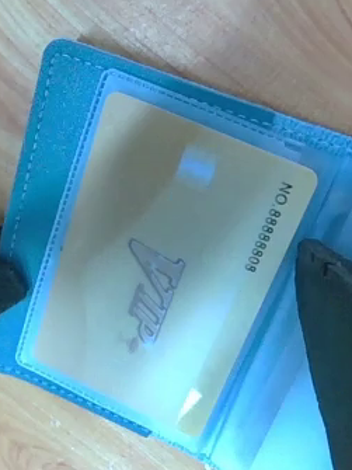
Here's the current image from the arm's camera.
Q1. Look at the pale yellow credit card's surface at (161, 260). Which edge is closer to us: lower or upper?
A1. upper

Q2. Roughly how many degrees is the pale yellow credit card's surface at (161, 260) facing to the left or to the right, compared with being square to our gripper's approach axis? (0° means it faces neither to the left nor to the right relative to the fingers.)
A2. 19° left

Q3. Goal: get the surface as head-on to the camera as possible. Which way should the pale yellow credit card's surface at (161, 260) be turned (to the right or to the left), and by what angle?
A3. turn it 15° right

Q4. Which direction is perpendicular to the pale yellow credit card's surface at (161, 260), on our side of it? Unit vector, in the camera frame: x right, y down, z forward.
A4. [-0.23, 0.28, -0.93]

